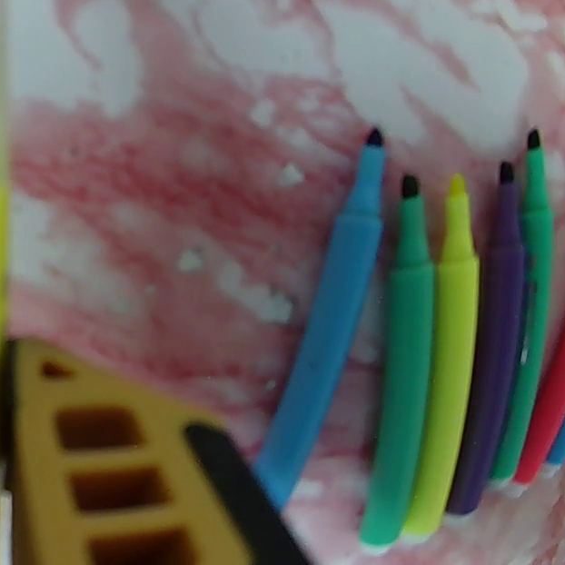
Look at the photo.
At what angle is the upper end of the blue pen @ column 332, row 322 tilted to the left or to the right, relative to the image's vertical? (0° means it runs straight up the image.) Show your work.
Ends: upper column 376, row 128; lower column 259, row 504
Result: Right by 17 deg.
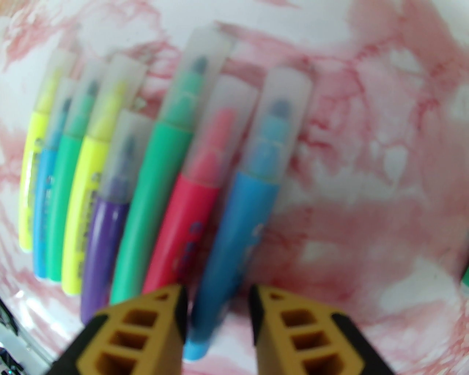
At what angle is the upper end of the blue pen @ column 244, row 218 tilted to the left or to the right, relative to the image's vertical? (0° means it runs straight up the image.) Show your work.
Ends: upper column 293, row 68; lower column 186, row 360
Result: Right by 20 deg.
